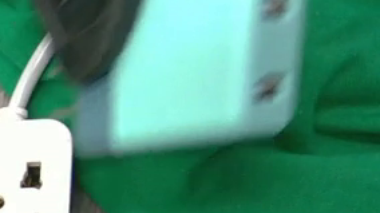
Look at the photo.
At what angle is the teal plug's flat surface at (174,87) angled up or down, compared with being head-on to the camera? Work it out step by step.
Normal (right, down, forward): [-0.43, 0.05, -0.90]
Result: down by 2°

